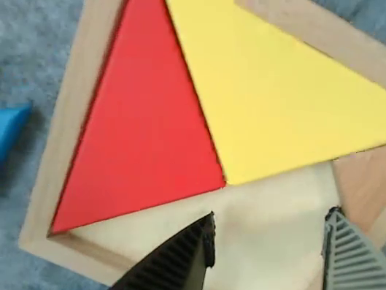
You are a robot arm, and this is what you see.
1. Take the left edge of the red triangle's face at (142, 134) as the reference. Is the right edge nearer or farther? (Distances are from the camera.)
nearer
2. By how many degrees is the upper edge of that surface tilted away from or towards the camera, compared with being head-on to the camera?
towards the camera by 16 deg
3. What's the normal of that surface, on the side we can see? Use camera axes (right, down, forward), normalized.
x=-0.18, y=0.29, z=-0.94
